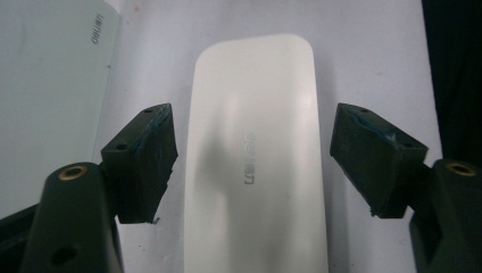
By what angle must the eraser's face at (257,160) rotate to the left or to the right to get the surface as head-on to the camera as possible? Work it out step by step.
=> Normal (right, down, forward): [-0.21, -0.22, -0.95]
Result: turn it right by 8 degrees
